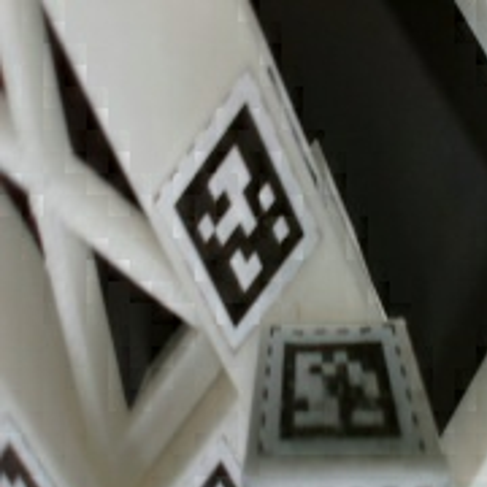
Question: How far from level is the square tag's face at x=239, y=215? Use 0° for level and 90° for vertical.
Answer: 2 degrees

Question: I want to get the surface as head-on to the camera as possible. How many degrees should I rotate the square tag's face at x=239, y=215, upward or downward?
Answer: turn it upward by 11 degrees

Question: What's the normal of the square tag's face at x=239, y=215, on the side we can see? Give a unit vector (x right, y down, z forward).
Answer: (-0.11, 0.22, -0.97)

